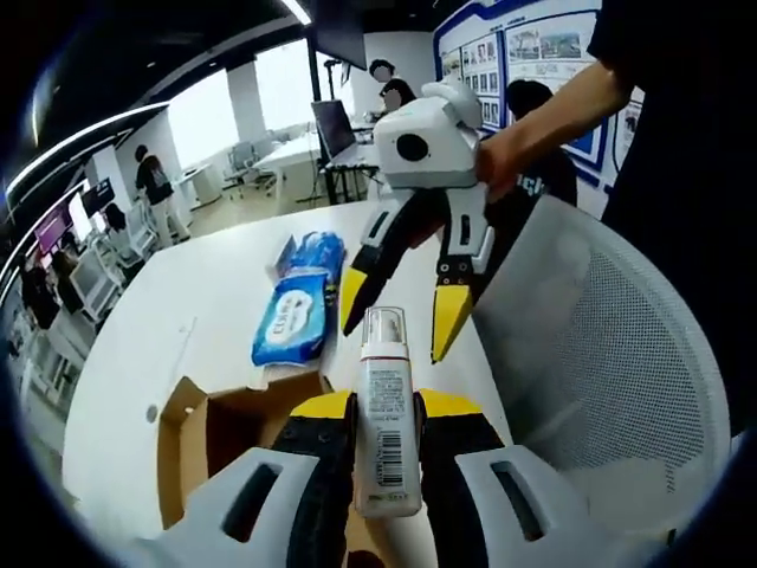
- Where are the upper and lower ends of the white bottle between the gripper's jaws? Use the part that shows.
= (382, 307) and (390, 517)
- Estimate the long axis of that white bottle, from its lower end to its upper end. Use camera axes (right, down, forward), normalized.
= [-0.01, -0.62, 0.78]
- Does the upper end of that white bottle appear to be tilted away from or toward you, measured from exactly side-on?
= Away.
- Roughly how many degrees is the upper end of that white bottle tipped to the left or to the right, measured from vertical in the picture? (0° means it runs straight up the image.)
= 2 degrees left.
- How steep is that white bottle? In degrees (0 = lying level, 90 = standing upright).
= 3 degrees.
